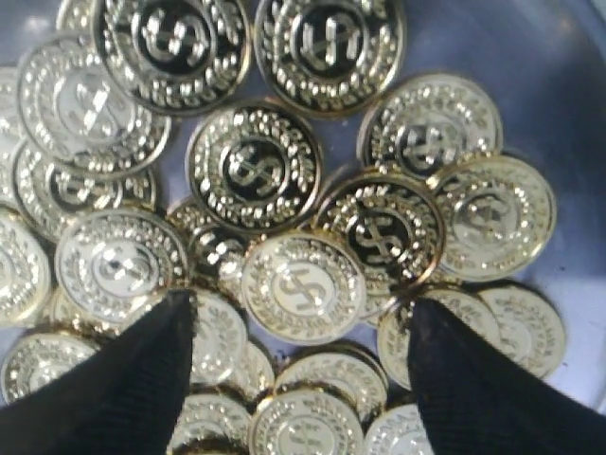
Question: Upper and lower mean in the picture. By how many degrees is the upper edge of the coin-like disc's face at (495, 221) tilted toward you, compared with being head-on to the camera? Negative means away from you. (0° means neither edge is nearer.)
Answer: 22

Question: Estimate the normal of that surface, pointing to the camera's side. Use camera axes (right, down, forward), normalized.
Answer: x=-0.03, y=0.37, z=-0.93

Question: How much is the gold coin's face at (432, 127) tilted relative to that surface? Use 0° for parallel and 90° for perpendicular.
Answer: 1 deg

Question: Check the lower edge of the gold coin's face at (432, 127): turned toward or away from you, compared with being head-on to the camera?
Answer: away from me

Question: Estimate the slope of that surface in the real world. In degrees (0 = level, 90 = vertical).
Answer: 4 deg

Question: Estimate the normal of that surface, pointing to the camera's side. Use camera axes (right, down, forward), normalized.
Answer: x=-0.04, y=0.38, z=-0.92

